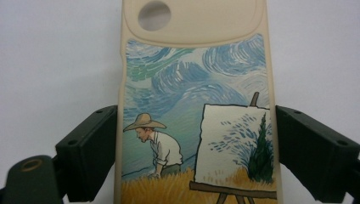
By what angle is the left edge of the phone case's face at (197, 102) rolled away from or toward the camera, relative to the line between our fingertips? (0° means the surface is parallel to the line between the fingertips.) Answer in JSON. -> {"direction": "away", "degrees": 1}
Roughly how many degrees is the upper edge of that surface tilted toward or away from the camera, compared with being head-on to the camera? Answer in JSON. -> {"direction": "away", "degrees": 10}
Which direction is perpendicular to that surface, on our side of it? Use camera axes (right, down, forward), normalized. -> (-0.02, -0.17, -0.99)
